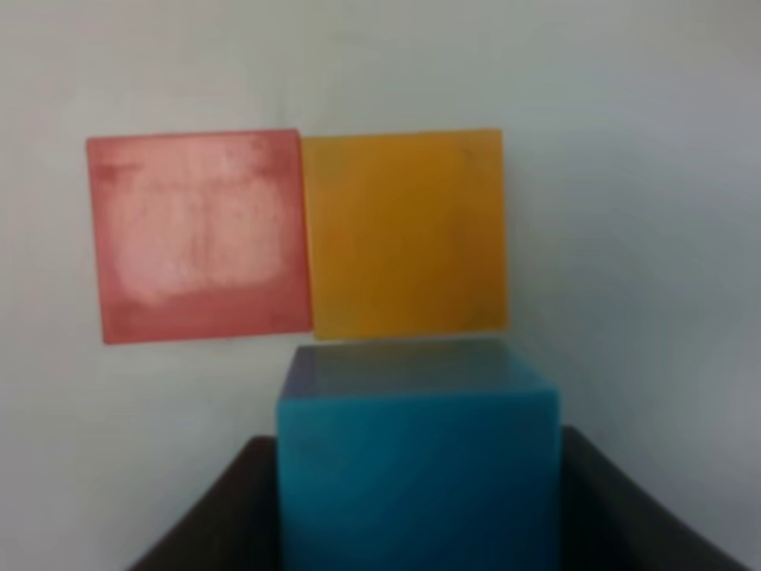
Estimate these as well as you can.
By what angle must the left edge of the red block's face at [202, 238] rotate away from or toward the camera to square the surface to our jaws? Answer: turn it 3° away from the camera
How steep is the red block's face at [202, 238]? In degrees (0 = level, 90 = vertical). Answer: 2°
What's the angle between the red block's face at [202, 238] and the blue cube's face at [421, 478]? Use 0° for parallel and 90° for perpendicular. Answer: 3°
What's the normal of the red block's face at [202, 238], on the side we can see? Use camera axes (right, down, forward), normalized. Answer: x=0.05, y=0.03, z=-1.00
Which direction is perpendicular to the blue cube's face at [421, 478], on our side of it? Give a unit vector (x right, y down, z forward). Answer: x=0.06, y=0.08, z=-0.99
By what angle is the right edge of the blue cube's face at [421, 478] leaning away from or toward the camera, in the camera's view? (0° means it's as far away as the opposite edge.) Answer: 7° away from the camera
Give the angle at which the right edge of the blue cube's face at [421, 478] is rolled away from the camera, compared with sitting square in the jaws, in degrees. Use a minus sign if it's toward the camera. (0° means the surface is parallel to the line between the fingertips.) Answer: 3
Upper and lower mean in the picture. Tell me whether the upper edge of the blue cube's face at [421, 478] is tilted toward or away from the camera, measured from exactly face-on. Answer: toward the camera
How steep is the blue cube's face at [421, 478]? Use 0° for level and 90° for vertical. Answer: 3°
